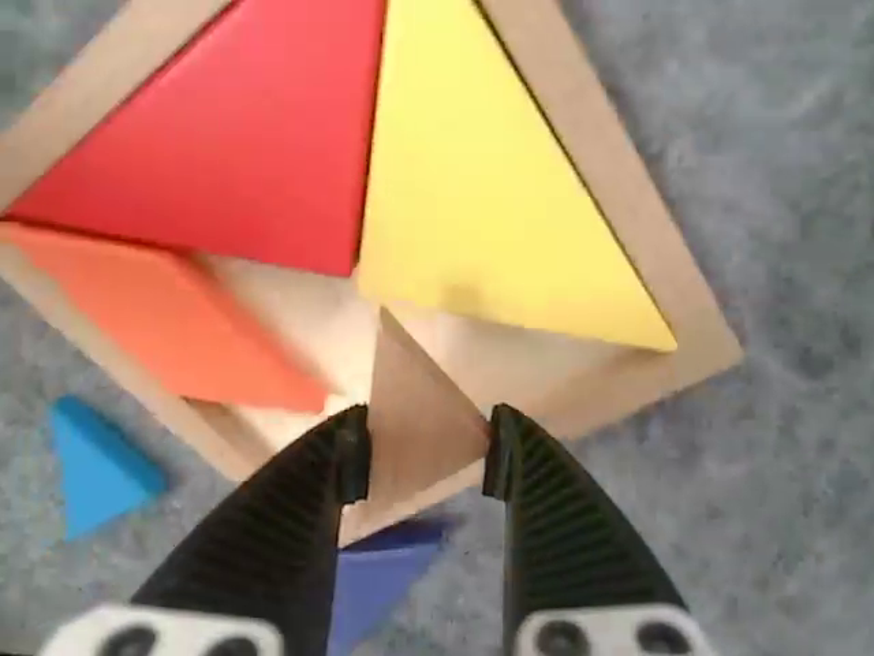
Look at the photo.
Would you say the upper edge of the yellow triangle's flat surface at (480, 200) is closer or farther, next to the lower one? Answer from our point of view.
Closer.
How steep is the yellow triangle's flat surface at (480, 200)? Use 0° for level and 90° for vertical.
0 degrees.
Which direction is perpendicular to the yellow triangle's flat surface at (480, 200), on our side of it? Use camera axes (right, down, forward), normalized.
(-0.02, 0.49, -0.87)
